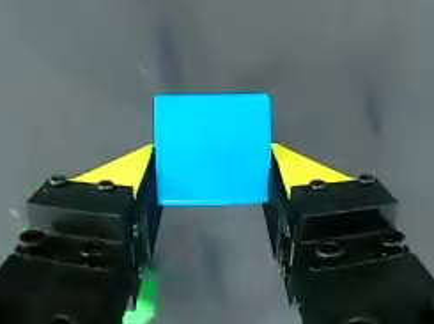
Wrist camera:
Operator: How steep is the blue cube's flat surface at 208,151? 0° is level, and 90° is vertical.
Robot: 6°
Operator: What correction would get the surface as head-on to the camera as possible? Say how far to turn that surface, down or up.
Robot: turn it up by 4°
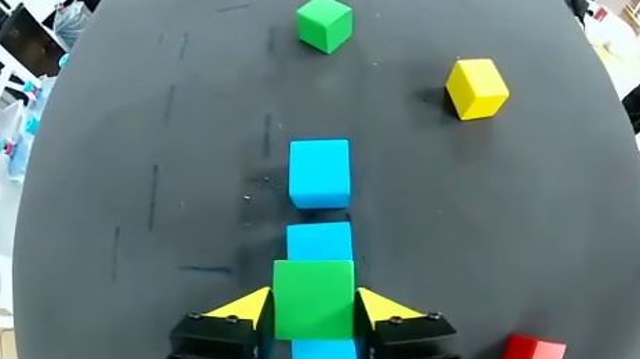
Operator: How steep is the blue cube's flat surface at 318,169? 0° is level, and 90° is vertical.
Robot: 1°
